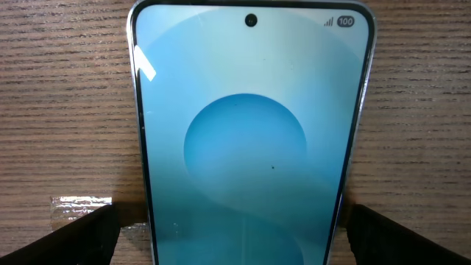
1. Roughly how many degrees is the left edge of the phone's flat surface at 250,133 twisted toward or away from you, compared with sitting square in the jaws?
0 degrees.
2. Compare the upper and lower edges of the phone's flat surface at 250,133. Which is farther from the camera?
Lower.
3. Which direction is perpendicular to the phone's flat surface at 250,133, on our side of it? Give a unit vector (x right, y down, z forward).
x=-0.01, y=0.32, z=-0.95
